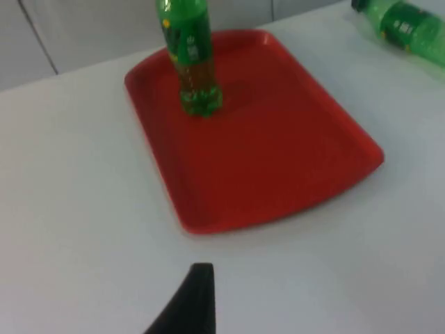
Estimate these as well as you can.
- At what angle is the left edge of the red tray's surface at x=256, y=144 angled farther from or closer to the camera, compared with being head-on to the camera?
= farther by 4°
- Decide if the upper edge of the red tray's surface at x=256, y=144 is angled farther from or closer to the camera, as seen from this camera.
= farther
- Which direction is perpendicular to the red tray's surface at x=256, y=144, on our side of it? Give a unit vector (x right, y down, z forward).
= x=-0.11, y=-0.66, z=-0.74
